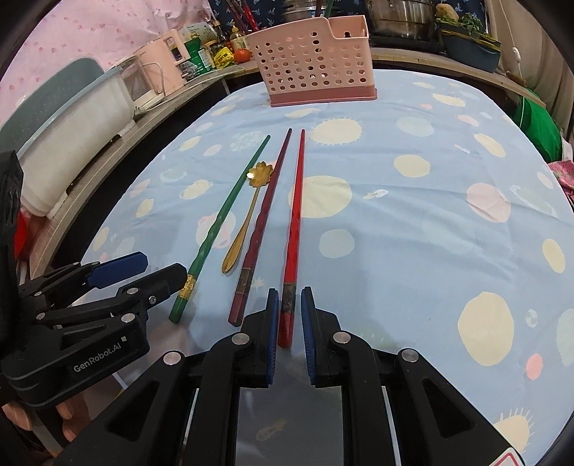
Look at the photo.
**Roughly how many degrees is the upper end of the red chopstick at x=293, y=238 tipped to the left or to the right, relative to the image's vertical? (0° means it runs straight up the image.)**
right by 5 degrees

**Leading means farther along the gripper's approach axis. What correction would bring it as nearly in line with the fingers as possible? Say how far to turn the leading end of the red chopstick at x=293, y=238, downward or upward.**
turn it down by 41 degrees

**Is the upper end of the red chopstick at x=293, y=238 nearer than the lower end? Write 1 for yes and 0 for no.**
0

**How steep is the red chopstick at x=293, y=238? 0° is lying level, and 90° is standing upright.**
0 degrees

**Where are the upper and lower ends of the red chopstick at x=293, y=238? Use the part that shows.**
x=303, y=129 and x=283, y=347

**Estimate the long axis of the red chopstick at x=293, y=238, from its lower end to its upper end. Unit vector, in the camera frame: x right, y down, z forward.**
(0.09, -0.80, 0.59)

